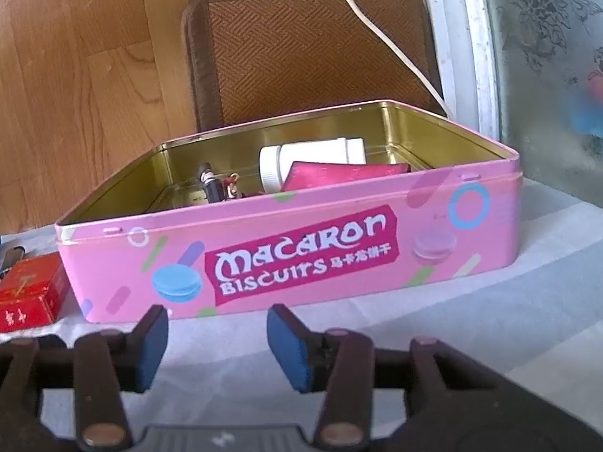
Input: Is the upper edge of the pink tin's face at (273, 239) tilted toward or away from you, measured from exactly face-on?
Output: toward
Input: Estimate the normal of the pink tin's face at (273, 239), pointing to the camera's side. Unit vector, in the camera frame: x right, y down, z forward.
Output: x=0.08, y=0.38, z=-0.92
